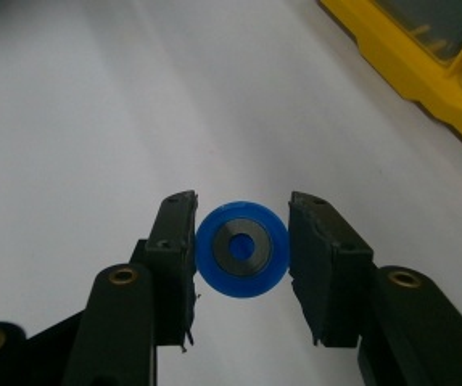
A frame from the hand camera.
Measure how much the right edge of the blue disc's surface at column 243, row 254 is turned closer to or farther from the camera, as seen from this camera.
farther by 2 deg
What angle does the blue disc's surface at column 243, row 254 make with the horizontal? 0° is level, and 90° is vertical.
14 deg
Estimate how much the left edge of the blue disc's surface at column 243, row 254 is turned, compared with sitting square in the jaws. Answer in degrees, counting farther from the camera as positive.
5
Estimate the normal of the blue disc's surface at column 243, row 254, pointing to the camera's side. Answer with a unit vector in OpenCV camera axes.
x=-0.01, y=-0.18, z=-0.98
